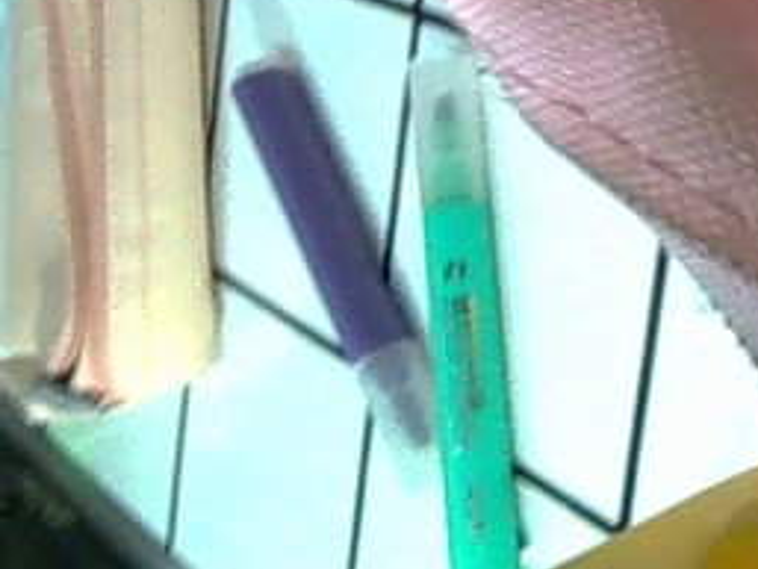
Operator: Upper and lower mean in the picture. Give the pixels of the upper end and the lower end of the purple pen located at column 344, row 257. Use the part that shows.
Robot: column 257, row 46 and column 431, row 466
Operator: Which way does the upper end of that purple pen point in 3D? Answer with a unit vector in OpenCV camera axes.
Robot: [-0.36, -0.84, 0.42]
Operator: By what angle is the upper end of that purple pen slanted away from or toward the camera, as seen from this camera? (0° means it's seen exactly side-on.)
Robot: away from the camera by 27°
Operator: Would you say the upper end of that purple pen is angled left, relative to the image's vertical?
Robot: yep
